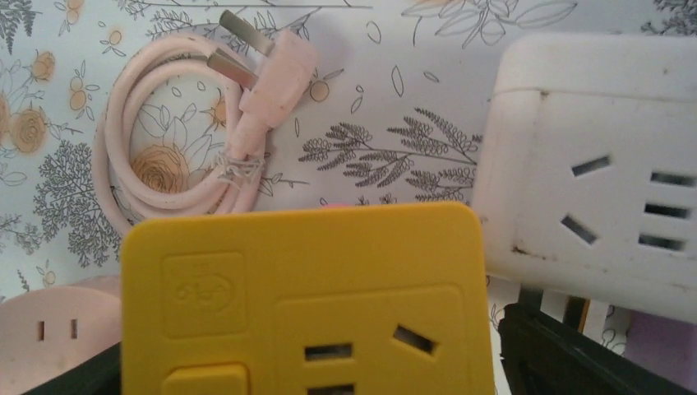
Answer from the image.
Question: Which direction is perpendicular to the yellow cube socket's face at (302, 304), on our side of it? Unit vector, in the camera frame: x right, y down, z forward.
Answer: (0.04, -0.04, -1.00)

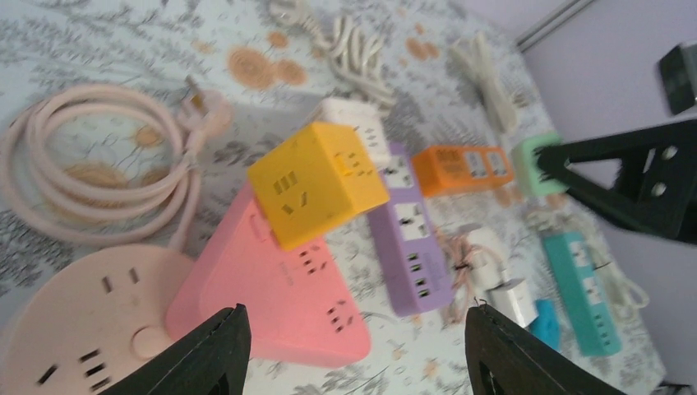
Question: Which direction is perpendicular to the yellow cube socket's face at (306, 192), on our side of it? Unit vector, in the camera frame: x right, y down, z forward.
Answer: (-0.43, 0.12, -0.90)

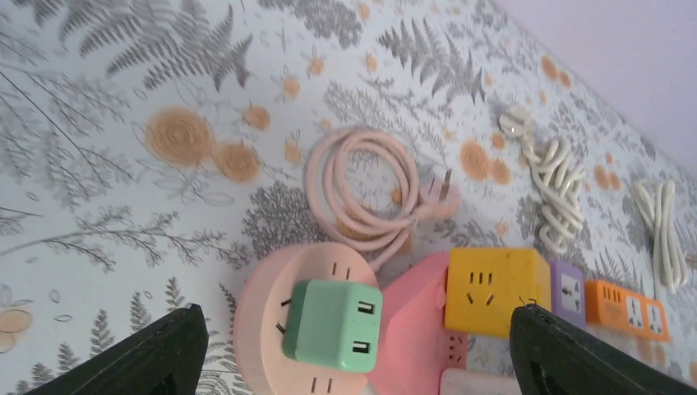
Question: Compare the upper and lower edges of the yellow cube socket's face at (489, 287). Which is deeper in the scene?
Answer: The upper edge.

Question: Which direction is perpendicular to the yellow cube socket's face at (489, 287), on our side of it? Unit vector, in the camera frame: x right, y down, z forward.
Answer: (-0.60, -0.38, -0.71)

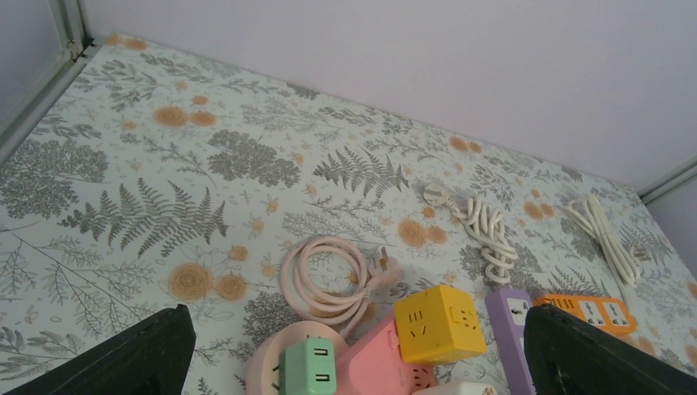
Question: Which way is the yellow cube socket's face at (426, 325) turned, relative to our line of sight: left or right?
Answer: Left.

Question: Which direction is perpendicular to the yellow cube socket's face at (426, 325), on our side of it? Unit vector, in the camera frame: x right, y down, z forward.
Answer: (-0.73, -0.35, -0.59)

